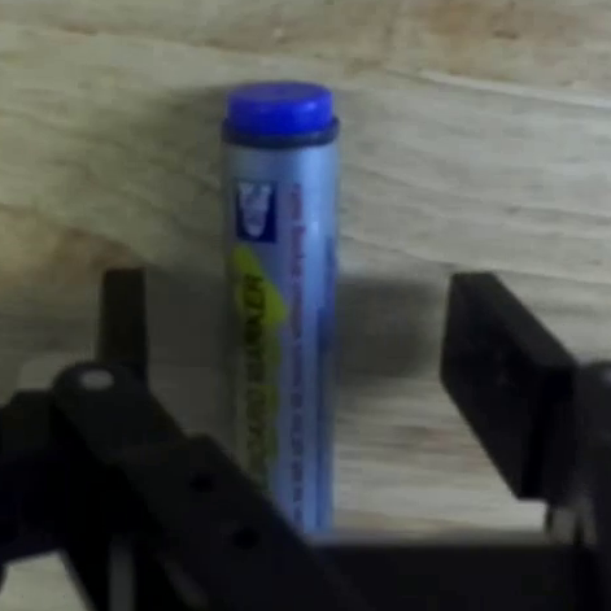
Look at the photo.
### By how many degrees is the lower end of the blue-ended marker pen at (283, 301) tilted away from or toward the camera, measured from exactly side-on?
Away by 27°

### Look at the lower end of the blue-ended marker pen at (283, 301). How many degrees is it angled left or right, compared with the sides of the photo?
Right by 2°

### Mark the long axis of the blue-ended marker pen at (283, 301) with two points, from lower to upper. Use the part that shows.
(291, 531) and (275, 81)

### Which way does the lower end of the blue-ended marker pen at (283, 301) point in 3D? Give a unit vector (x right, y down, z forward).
[0.02, 0.90, 0.43]

